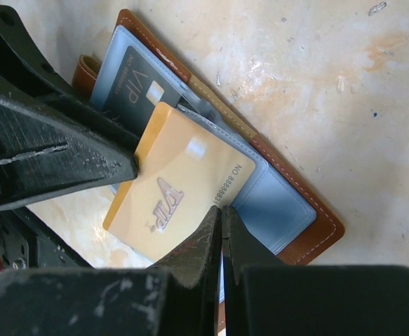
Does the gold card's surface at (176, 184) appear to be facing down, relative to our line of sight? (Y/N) Y
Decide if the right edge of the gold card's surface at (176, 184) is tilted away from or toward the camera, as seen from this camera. toward
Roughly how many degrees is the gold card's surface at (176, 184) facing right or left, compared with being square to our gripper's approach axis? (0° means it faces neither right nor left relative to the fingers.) left by 15°
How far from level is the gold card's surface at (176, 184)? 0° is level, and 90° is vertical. 20°
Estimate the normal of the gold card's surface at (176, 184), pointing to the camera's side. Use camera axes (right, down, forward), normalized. [-0.30, 0.31, -0.90]
